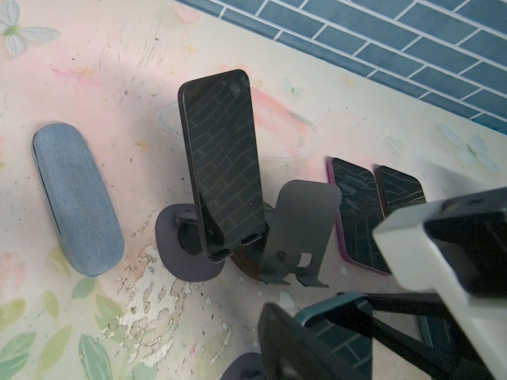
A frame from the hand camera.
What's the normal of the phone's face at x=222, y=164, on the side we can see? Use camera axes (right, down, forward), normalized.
[0.71, 0.19, -0.68]
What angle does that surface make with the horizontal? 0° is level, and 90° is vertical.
36°
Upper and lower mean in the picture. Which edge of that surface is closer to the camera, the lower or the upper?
upper
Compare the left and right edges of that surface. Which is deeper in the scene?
right
